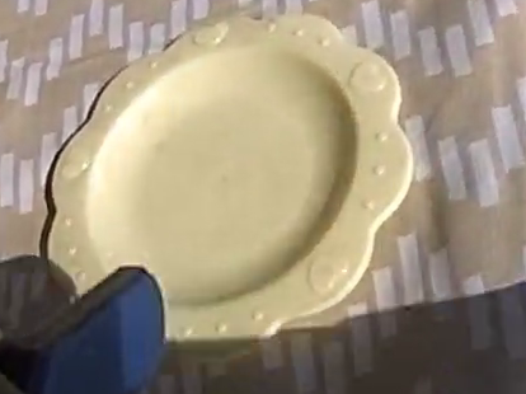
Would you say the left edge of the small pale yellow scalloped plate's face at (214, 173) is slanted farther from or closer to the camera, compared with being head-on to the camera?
Farther
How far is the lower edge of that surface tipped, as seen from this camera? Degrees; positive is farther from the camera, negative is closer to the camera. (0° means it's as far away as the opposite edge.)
-27
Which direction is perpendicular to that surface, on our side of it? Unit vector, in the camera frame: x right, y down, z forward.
[-0.37, -0.39, -0.84]
